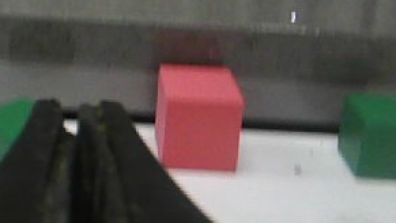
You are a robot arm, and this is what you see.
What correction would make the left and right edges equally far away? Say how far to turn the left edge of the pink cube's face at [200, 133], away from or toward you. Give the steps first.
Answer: Normal (right, down, forward): x=0.11, y=0.42, z=-0.90
Result: Turn it 7° away from me.
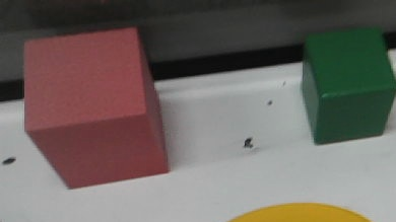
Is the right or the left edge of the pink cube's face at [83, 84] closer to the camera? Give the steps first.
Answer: Normal (right, down, forward): x=-0.14, y=-0.59, z=-0.79
Result: Right.
